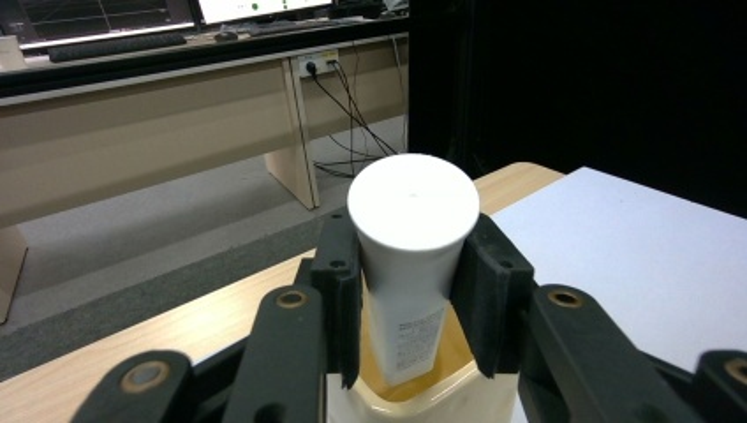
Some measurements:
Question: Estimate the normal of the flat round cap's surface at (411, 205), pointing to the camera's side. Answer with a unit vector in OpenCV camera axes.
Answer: [-0.03, -0.57, -0.82]

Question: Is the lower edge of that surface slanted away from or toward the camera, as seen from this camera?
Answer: Toward.

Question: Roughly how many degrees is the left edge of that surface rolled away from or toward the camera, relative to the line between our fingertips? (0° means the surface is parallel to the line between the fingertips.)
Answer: Away by 2 degrees.

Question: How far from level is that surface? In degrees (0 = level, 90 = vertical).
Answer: 24 degrees.

